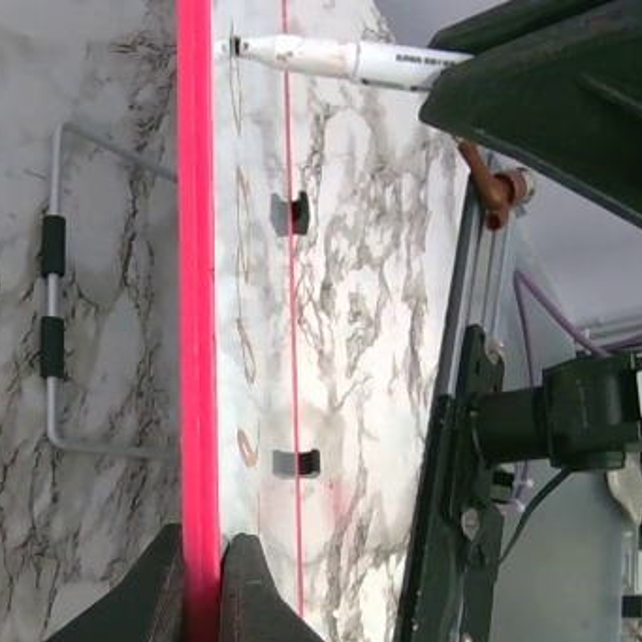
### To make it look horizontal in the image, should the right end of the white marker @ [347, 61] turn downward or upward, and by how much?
Turn it upward by 7°

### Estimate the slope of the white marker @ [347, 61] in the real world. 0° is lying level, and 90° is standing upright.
43°

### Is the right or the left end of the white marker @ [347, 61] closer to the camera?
The left end

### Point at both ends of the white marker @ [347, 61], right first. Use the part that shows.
[465, 75] and [232, 47]

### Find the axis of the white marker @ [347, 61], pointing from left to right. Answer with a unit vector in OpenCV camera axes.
(0.98, 0.09, 0.18)

